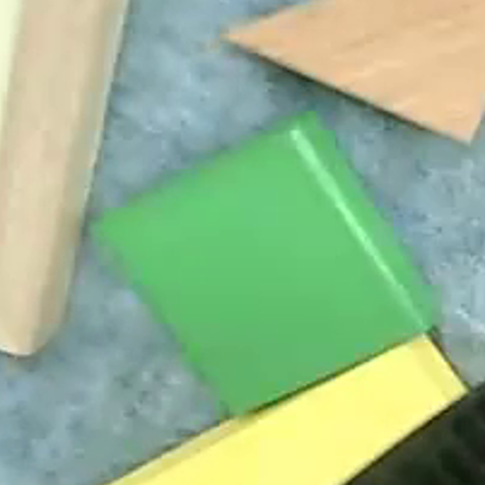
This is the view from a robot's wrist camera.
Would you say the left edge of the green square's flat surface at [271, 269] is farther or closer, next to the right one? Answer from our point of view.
farther
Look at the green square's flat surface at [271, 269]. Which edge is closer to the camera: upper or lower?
the upper edge
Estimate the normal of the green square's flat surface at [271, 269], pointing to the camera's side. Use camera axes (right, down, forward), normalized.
[-0.35, 0.40, -0.85]
